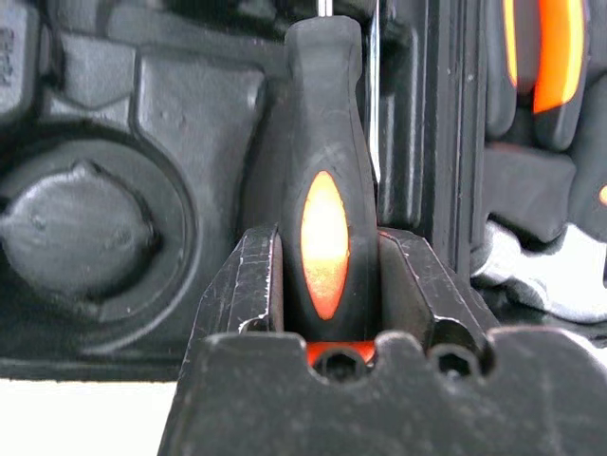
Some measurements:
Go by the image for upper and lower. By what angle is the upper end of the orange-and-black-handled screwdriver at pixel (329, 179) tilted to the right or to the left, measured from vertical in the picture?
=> 1° to the left
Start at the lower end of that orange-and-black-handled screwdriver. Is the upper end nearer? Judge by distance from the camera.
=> No
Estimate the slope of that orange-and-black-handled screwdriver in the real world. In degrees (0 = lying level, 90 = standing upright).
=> 11°
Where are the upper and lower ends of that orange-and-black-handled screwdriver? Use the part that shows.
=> (326, 0) and (331, 340)
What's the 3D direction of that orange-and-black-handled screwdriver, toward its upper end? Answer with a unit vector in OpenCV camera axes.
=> [0.00, -0.99, 0.17]
